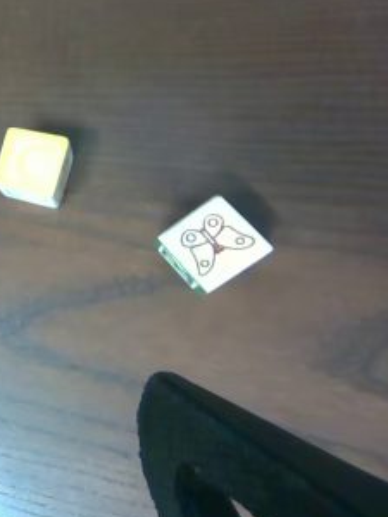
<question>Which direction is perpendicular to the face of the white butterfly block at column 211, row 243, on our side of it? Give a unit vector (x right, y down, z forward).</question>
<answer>x=0.16, y=-0.05, z=-0.99</answer>
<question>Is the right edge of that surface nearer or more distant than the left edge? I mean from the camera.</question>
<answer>more distant</answer>
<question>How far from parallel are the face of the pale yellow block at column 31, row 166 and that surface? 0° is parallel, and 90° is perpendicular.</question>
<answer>5°</answer>
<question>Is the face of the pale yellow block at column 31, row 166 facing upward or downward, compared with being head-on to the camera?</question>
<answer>upward</answer>
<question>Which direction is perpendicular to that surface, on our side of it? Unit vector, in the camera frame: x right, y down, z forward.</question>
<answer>x=0.08, y=-0.09, z=-0.99</answer>
